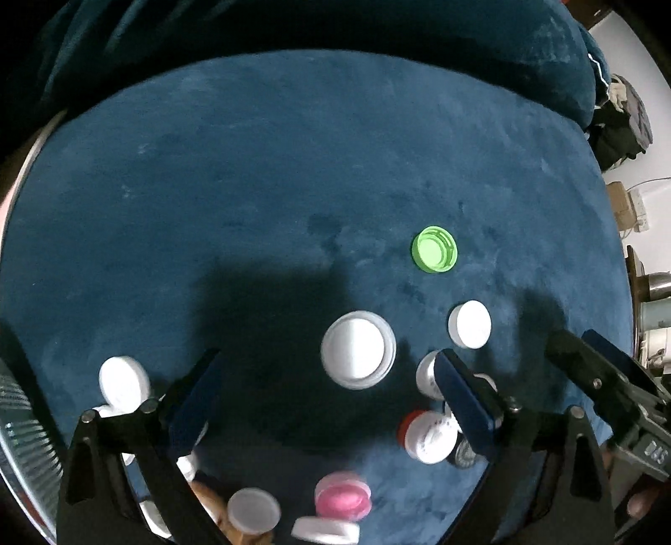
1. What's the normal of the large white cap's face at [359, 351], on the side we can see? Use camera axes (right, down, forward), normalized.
[0.17, -0.24, -0.96]
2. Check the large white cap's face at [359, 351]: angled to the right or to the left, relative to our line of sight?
right
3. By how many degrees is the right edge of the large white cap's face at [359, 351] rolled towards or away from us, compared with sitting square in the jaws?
away by 9°
